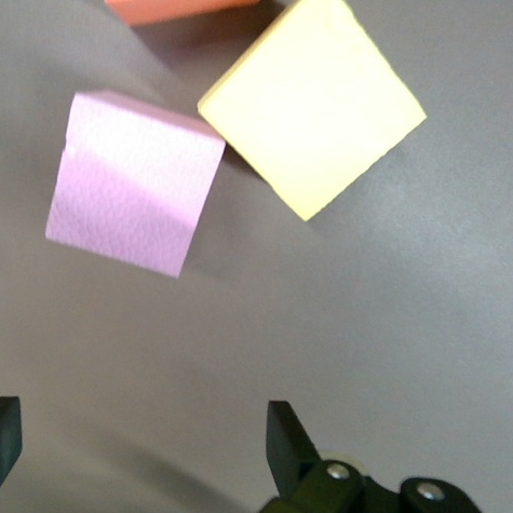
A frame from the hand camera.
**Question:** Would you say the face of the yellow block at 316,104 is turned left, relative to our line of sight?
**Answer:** no

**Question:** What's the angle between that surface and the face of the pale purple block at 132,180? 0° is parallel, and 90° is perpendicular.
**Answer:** 3 degrees

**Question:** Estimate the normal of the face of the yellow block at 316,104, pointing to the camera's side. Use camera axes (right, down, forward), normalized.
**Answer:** [0.11, 0.38, -0.92]

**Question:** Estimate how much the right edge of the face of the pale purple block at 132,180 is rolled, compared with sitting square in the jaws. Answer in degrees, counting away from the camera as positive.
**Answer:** -2

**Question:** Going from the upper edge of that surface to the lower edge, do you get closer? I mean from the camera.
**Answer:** no

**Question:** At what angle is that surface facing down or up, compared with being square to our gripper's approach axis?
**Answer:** 18 degrees down

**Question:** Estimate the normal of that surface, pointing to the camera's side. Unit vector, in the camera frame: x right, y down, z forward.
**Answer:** [0.16, 0.38, -0.91]

